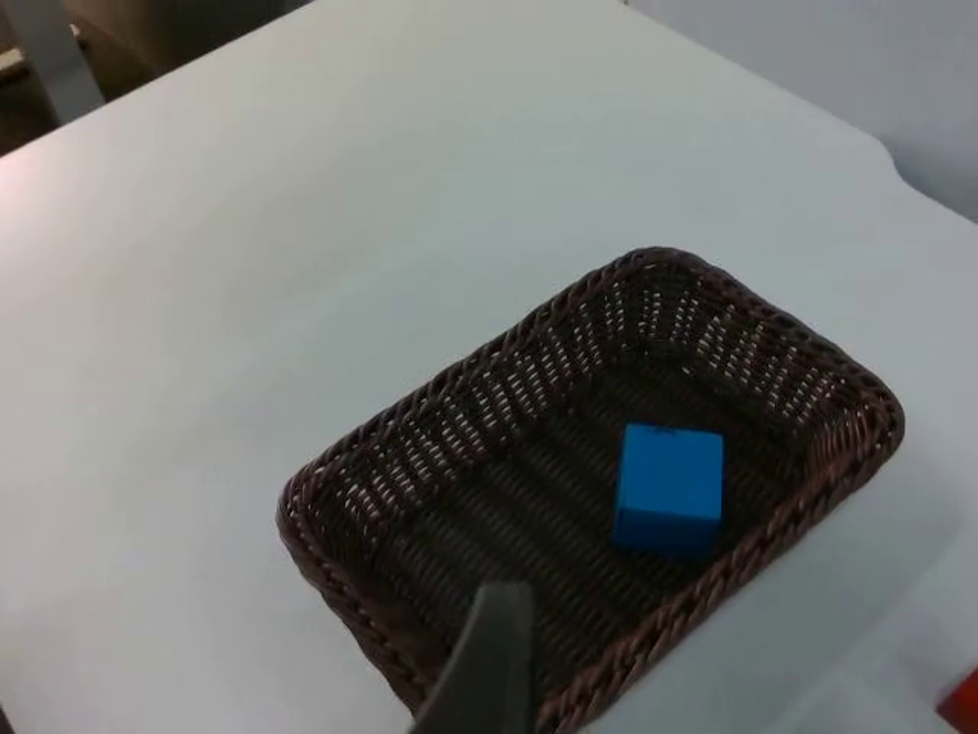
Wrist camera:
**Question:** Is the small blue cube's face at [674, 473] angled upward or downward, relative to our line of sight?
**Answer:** up

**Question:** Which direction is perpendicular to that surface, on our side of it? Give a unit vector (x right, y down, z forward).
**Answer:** [-0.04, -0.57, -0.82]

